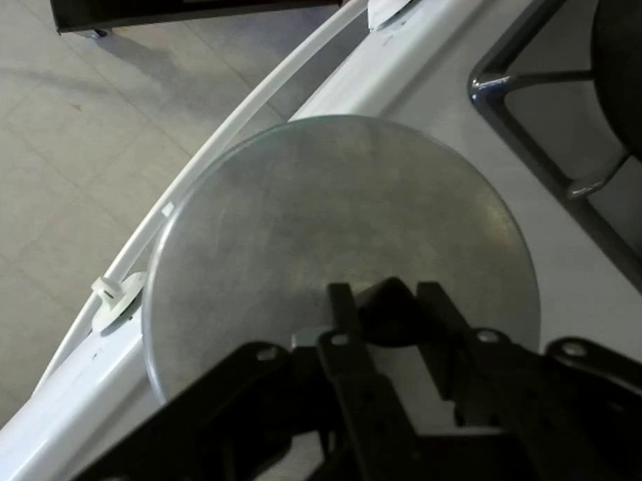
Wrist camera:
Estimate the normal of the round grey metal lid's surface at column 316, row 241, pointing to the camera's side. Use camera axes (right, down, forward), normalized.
(0.20, -0.13, -0.97)
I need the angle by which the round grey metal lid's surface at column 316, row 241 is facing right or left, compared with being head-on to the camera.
11 degrees right
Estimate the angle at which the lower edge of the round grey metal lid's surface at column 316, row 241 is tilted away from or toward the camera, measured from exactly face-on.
8 degrees toward
